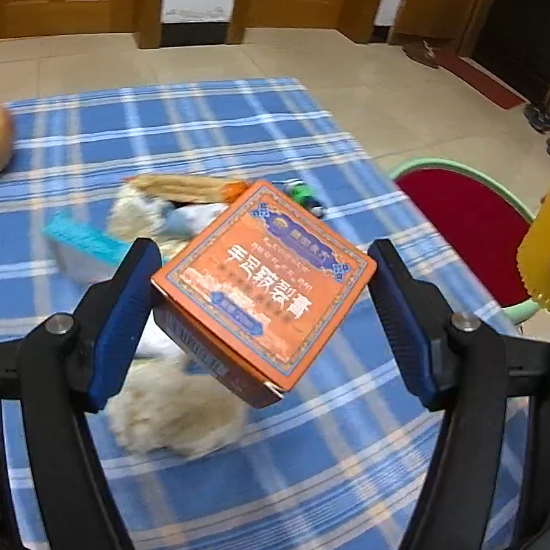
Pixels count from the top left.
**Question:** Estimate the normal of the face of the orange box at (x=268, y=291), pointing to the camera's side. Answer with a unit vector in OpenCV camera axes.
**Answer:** [0.25, -0.38, -0.89]

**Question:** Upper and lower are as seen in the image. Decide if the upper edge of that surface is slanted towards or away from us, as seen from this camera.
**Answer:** Away from us.

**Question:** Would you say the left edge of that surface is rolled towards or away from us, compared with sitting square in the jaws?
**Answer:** Towards us.

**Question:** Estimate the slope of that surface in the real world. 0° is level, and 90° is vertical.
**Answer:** 13°.

